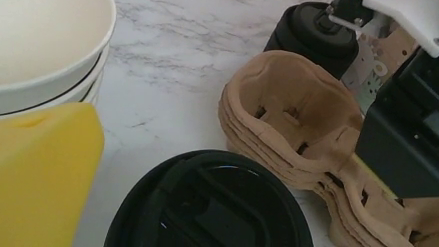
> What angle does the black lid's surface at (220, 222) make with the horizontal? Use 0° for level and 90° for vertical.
5 degrees.
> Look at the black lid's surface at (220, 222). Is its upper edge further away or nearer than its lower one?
Further away.
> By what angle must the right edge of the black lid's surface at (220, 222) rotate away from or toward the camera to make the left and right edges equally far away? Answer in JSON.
{"turn": "toward", "degrees": 24}
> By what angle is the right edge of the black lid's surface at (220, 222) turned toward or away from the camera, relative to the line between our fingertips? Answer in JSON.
{"direction": "away", "degrees": 29}
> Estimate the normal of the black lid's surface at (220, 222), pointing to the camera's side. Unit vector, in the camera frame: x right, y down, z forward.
x=0.38, y=-0.57, z=-0.73
